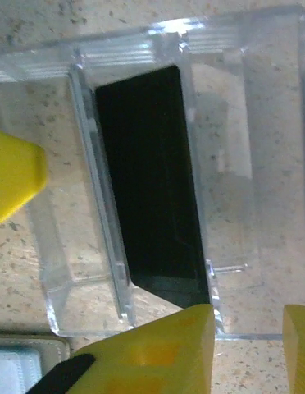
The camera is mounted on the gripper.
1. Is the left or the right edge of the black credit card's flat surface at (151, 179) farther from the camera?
left
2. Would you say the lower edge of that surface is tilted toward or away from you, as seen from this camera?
away
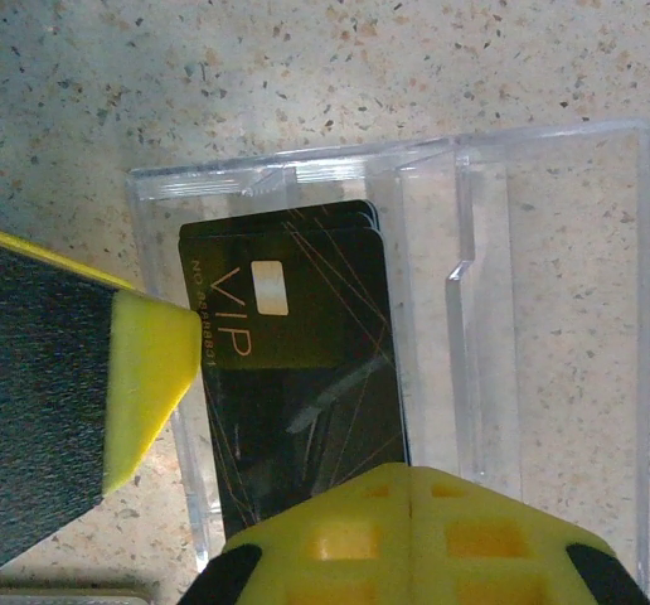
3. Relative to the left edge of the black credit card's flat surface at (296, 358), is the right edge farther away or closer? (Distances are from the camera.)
closer
